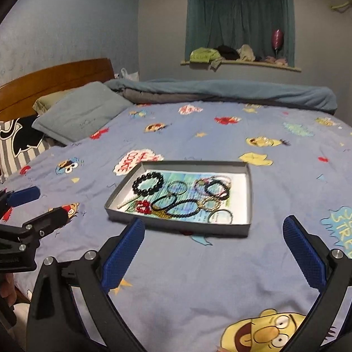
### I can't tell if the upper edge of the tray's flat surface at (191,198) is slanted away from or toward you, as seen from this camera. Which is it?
Away

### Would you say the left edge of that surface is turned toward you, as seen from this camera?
No

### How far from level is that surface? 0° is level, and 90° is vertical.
1 deg

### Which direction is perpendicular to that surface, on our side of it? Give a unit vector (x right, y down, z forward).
[-0.18, -0.80, -0.57]

